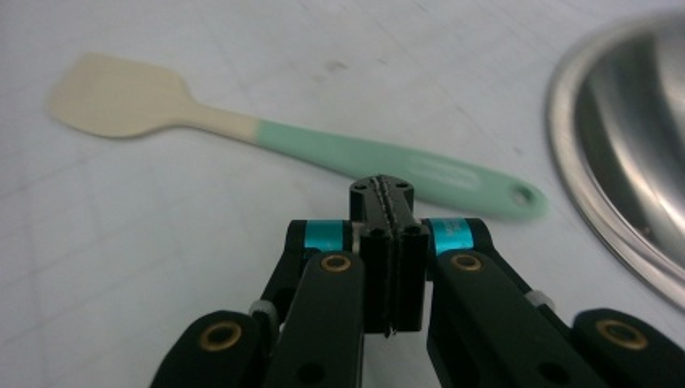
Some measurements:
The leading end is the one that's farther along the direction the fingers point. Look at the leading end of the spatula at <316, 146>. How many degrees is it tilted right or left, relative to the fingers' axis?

left by 72 deg

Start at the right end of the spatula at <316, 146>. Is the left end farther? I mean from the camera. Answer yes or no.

yes

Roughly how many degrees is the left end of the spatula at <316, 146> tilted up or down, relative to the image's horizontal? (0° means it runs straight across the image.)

up by 15 deg

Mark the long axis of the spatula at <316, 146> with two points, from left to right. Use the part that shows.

<53, 77> and <545, 206>

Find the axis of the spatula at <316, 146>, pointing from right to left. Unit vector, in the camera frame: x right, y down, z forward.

[-0.94, -0.27, 0.22]

